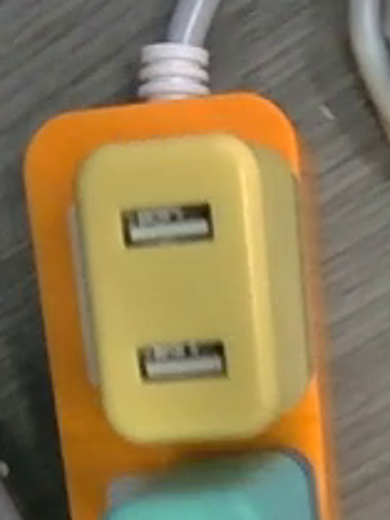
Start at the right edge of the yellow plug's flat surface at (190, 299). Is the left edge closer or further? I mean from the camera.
Further
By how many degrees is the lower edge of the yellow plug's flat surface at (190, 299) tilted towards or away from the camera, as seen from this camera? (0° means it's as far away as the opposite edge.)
2° away from the camera
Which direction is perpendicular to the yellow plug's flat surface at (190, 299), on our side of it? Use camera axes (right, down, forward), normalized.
[-0.17, 0.01, -0.99]
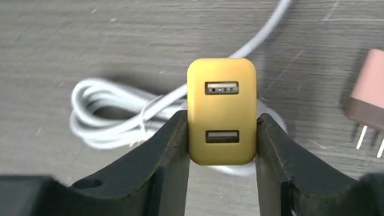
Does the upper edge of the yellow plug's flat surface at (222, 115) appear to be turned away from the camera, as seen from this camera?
Nope
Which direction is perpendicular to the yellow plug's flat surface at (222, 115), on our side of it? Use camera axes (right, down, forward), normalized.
[-0.09, 0.14, -0.99]
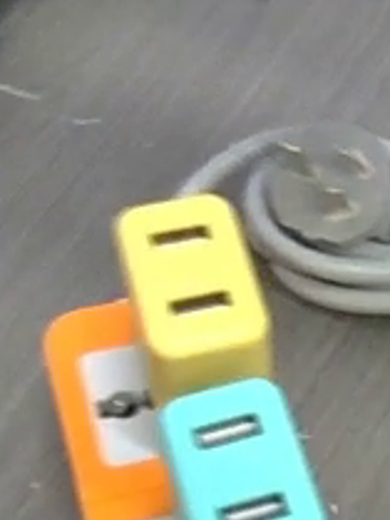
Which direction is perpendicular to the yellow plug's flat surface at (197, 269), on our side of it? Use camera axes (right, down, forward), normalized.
[-0.04, -0.62, -0.79]
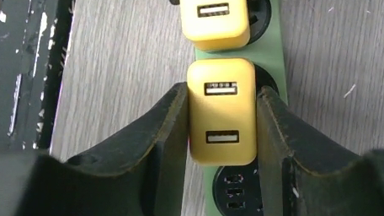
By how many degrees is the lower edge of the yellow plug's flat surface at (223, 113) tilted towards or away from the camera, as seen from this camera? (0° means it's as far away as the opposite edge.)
6° away from the camera
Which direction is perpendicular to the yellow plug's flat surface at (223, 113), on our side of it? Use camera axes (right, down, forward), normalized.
[-0.14, 0.10, -0.99]
